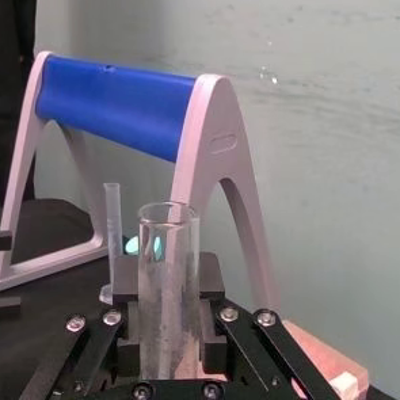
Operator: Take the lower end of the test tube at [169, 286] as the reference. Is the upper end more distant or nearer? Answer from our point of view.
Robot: nearer
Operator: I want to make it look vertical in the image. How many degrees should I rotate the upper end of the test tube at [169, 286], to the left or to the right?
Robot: turn it 1° to the left
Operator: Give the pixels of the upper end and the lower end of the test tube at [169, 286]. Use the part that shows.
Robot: [170, 202] and [167, 380]
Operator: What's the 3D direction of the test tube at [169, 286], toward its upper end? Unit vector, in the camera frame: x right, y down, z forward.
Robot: (0.02, -1.00, -0.08)
